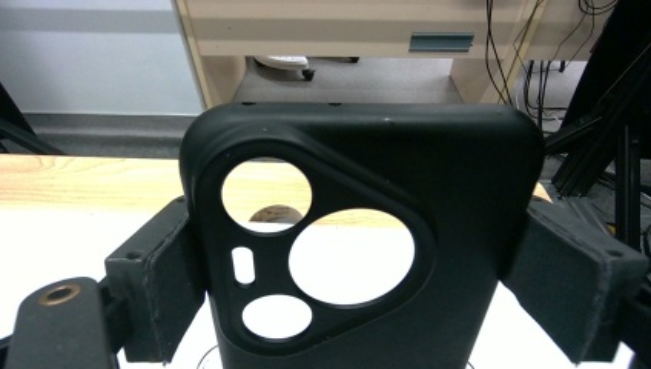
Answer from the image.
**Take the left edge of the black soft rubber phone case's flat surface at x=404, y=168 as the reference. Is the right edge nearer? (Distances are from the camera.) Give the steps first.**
Normal (right, down, forward): (0.08, 0.40, -0.91)
Result: no

